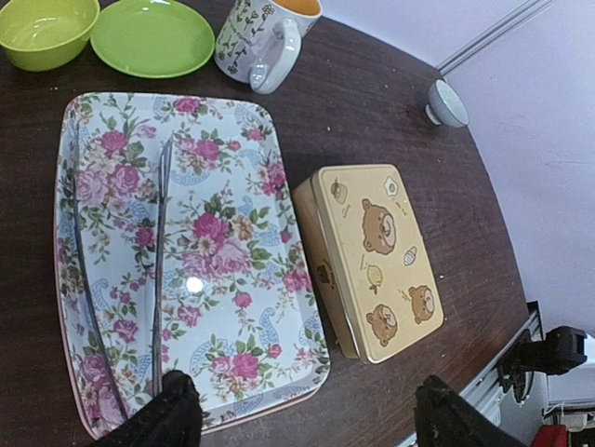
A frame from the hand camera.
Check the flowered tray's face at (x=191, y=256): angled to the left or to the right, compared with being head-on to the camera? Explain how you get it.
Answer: Normal (right, down, forward): x=0.51, y=-0.32, z=-0.80
Result: to the right
